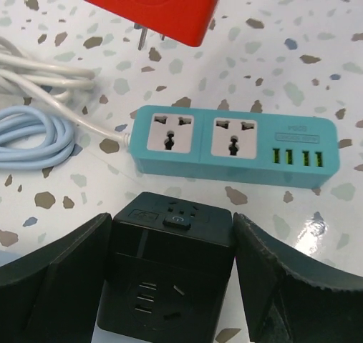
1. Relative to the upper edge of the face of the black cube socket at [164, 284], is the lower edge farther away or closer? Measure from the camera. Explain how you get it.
Normal (right, down, forward): (-0.12, 0.10, -0.99)
Result: farther away
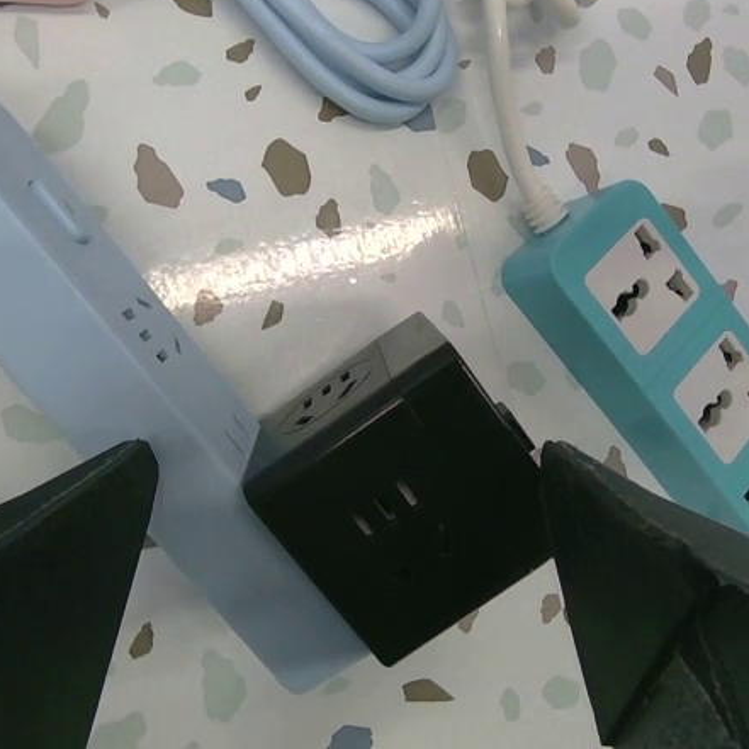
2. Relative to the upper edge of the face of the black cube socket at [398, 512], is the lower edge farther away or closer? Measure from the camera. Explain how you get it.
Normal (right, down, forward): (0.07, 0.25, -0.97)
Result: farther away
